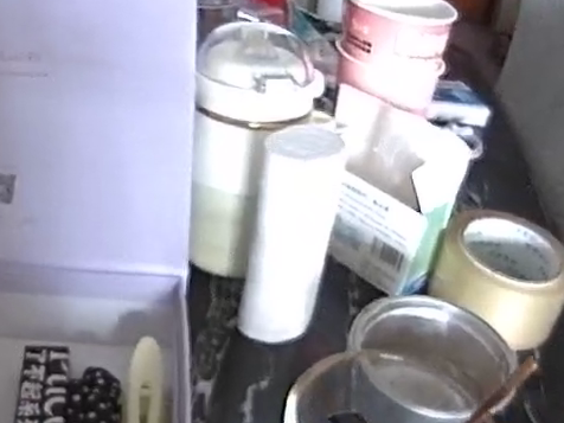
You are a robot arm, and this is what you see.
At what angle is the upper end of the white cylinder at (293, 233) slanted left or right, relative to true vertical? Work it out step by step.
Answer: Ends: upper (312, 123); lower (270, 343)
Axis, lower to upper (right, down, forward): [0.15, -0.85, -0.50]
Up: [0.16, -0.84, -0.52]
Result: 1° left
